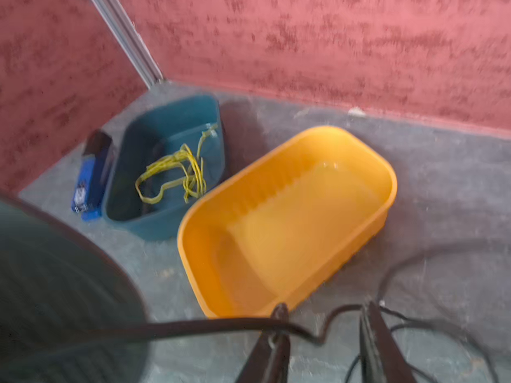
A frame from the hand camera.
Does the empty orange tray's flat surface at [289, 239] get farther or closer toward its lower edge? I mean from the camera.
closer

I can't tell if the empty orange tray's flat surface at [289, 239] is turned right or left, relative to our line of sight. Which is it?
left

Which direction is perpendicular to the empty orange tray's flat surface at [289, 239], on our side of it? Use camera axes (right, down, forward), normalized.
(-0.32, -0.58, -0.75)

